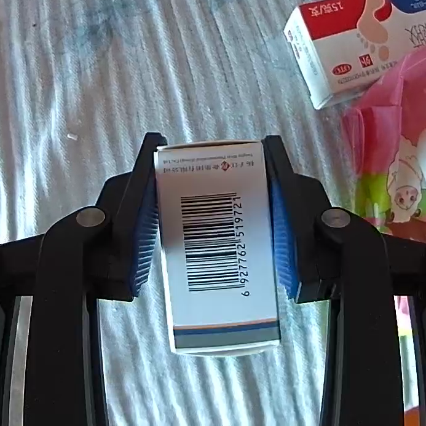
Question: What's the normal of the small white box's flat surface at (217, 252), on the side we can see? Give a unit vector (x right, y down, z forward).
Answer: x=0.04, y=0.04, z=-1.00

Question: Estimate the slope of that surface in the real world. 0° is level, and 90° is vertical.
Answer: 2 degrees

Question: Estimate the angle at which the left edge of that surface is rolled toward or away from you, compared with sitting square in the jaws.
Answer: 2 degrees toward

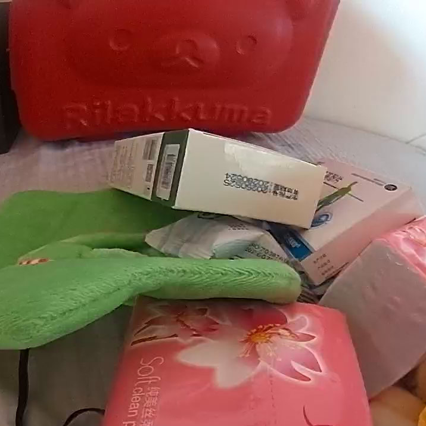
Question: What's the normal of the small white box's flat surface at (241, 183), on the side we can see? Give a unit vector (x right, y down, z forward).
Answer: x=0.43, y=0.14, z=-0.89

